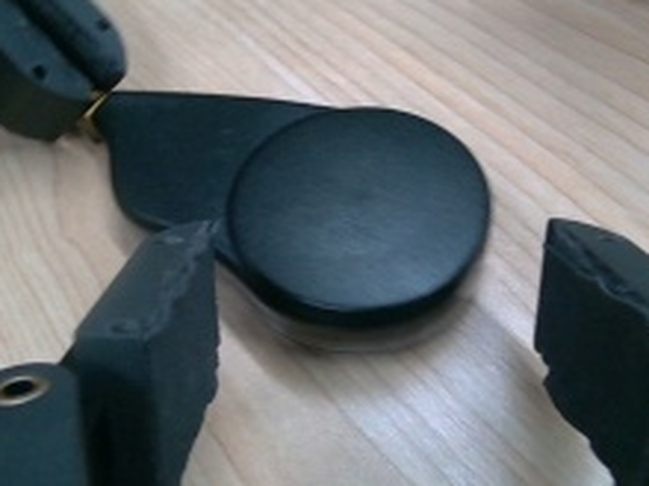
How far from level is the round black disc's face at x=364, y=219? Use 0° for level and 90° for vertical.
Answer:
3°
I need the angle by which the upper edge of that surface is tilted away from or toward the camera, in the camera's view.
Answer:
33° away
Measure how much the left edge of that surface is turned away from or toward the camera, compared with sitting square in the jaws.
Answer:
3° away
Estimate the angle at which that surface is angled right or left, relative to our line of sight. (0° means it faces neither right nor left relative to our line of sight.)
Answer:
0°
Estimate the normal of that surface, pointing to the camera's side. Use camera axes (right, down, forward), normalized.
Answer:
[-0.05, -0.52, -0.85]
